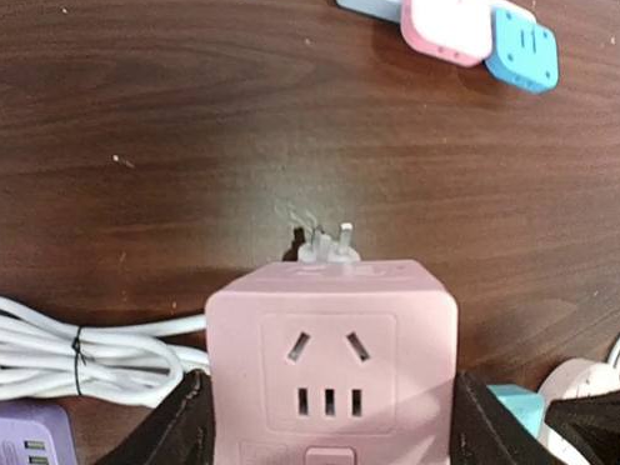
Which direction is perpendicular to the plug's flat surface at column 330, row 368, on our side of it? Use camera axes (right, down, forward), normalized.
(-0.12, 0.05, -0.99)
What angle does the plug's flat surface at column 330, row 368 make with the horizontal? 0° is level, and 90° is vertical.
23°
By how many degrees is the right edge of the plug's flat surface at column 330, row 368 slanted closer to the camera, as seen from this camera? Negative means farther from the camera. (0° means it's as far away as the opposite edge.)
5
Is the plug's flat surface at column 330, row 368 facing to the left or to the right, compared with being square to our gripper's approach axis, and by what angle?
5° left
